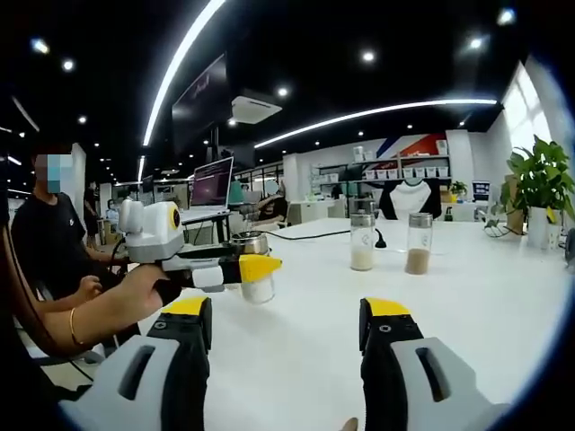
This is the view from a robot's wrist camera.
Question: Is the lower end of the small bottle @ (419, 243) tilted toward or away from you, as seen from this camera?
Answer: Away

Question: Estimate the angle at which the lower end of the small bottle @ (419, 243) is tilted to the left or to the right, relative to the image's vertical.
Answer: Left by 4°

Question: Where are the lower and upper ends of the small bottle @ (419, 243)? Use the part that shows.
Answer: (416, 273) and (420, 213)

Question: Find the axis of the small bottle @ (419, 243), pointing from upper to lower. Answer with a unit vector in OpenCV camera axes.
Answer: [0.07, 0.99, 0.08]

